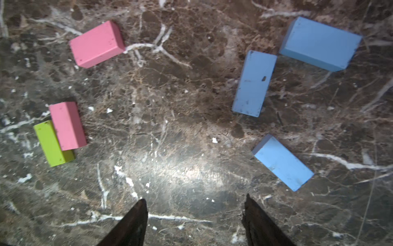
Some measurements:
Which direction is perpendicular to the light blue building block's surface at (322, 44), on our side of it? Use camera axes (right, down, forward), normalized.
[-0.13, 0.13, -0.98]
